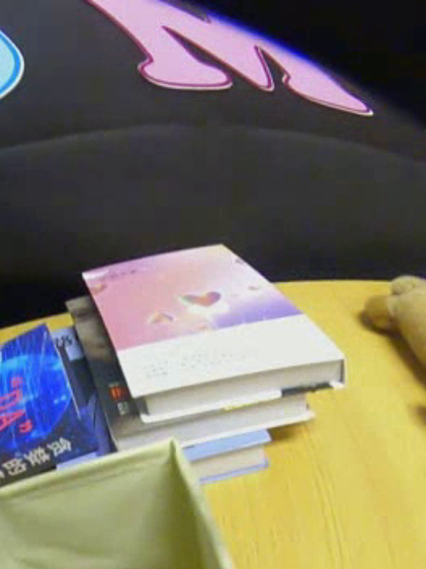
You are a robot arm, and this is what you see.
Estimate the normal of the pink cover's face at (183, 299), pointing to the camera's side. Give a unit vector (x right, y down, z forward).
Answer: x=-0.16, y=-0.88, z=-0.45
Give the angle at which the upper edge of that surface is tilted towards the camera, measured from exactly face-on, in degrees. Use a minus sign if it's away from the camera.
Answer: -61
